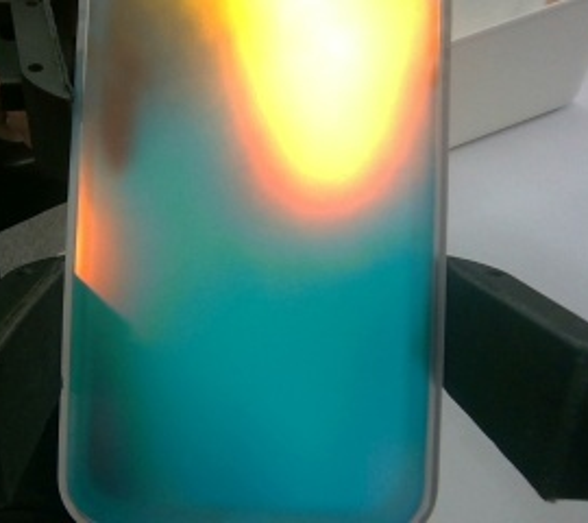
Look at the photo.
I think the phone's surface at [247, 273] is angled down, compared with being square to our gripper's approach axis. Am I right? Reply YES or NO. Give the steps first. Normal (right, down, forward): (0.18, -0.05, -0.98)
Fingers: (-0.18, -0.31, 0.93)
Result: NO
